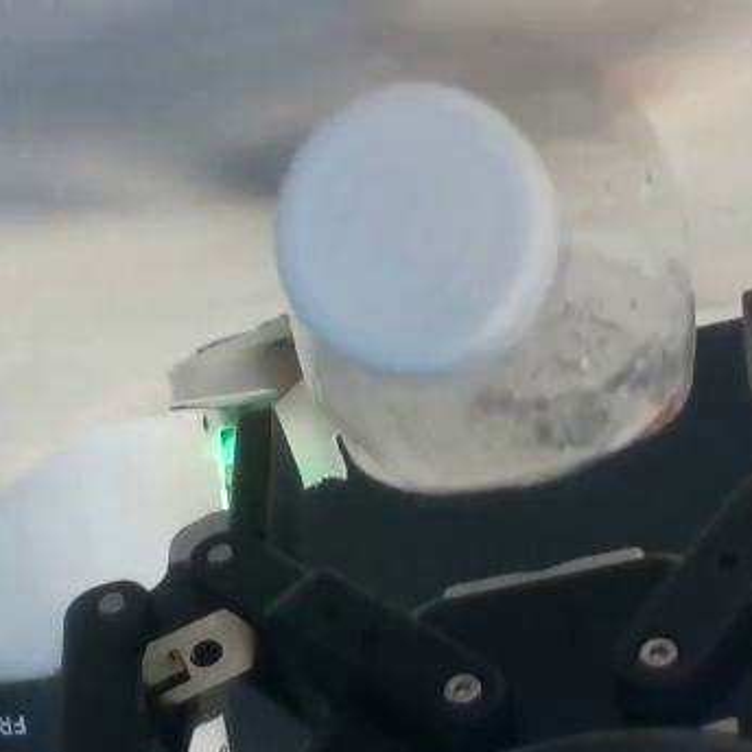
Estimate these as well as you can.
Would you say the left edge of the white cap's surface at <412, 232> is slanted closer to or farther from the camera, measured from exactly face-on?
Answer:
farther from the camera
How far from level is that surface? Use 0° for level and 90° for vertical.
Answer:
87°
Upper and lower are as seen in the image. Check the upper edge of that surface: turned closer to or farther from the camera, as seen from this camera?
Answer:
farther from the camera
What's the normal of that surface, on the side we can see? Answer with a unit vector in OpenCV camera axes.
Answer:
x=-0.17, y=-0.11, z=-0.98
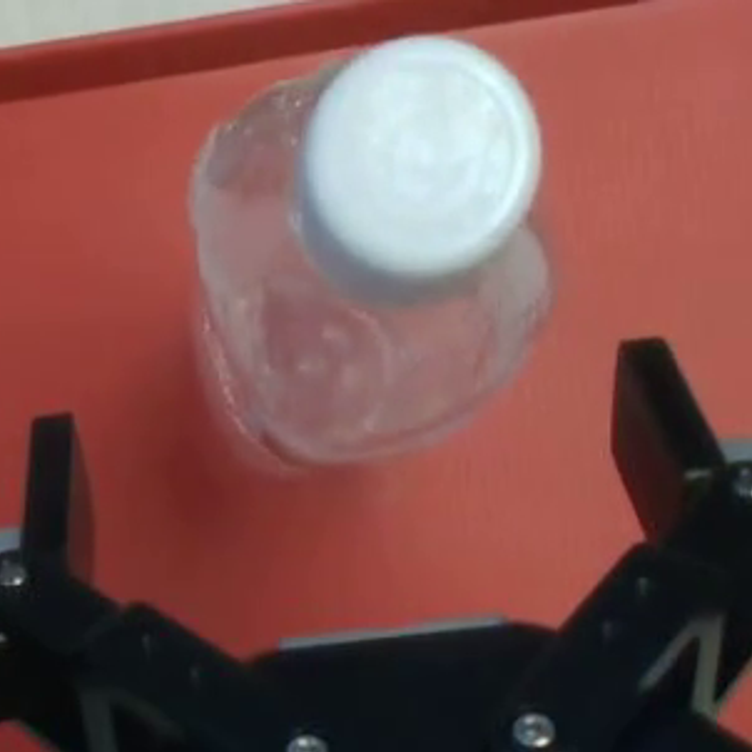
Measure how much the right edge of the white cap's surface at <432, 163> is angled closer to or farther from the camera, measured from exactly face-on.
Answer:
farther from the camera by 6°
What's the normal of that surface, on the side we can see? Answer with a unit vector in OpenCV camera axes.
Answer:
x=0.07, y=-0.01, z=-1.00
